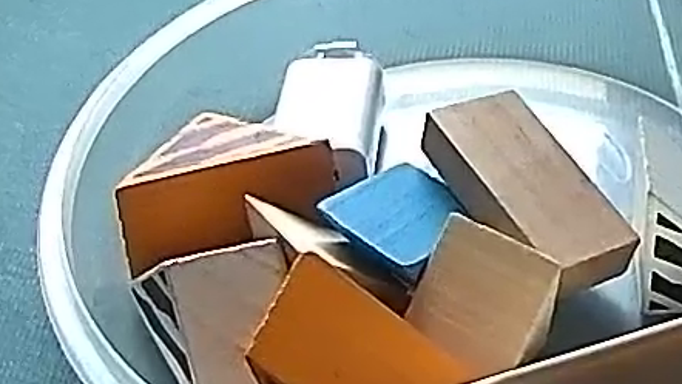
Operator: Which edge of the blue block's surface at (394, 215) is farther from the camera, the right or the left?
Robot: The right edge
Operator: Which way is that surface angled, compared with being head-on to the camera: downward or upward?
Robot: Upward
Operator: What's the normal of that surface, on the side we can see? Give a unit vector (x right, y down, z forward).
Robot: x=0.12, y=-0.81, z=-0.57
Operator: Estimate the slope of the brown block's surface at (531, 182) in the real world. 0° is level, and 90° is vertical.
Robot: 12°
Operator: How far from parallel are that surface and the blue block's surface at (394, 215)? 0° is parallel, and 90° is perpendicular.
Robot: 12°
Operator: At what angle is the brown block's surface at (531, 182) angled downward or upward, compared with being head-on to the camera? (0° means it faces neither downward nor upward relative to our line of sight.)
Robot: 45° upward
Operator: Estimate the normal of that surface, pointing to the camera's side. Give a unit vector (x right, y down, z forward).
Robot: x=0.07, y=-0.68, z=-0.73
